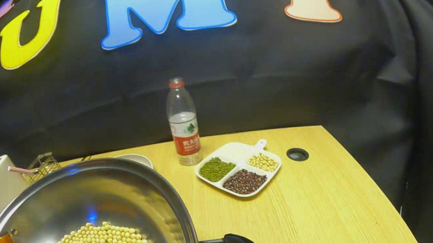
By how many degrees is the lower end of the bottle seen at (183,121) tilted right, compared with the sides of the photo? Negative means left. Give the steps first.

Ends: lower (190,165); upper (176,77)
Result: 9

